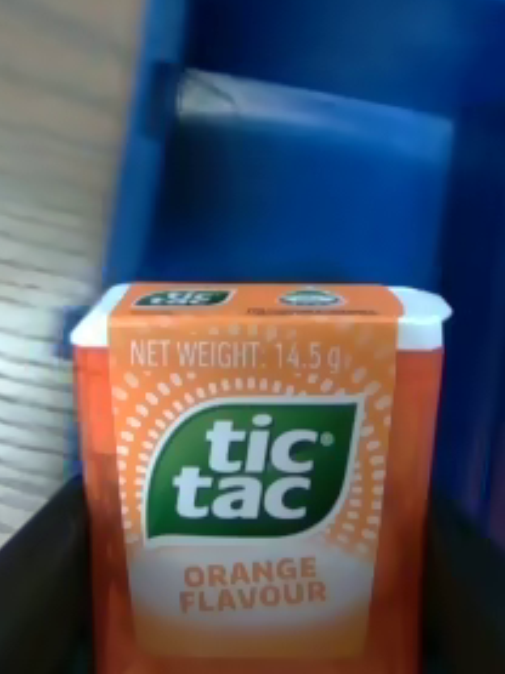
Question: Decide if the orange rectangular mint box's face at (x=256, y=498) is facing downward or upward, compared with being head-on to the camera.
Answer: down

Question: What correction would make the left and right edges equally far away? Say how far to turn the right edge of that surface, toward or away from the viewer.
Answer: turn it 2° away from the viewer

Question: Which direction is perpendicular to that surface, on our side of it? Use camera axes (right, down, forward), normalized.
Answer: [-0.03, 0.26, -0.96]

